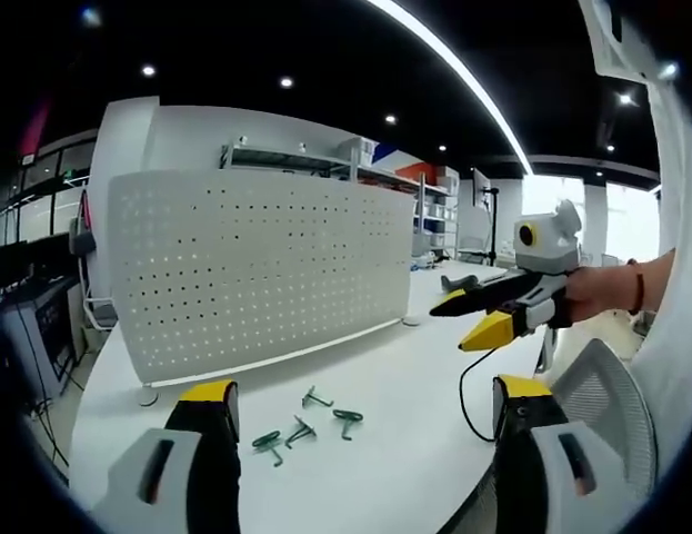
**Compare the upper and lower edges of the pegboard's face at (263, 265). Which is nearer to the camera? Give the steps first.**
Normal (right, down, forward): x=0.60, y=0.15, z=-0.78
Result: Upper

